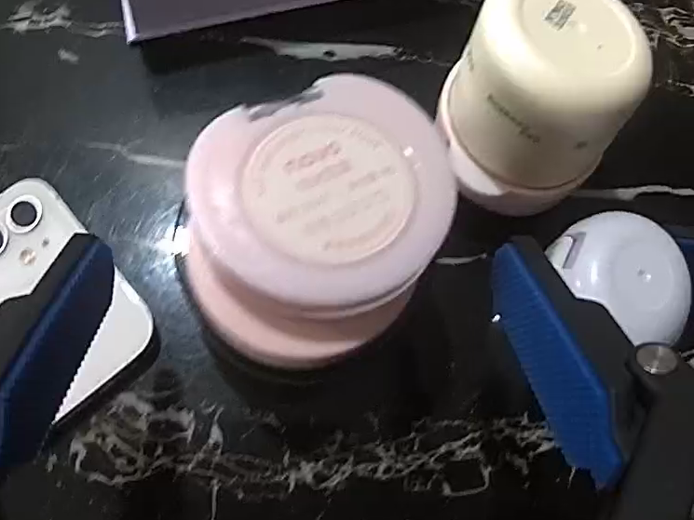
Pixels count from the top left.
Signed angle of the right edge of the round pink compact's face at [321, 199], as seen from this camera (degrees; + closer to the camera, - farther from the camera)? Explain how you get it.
Normal (right, down, forward): [0.14, -0.35, -0.93]
Result: -6

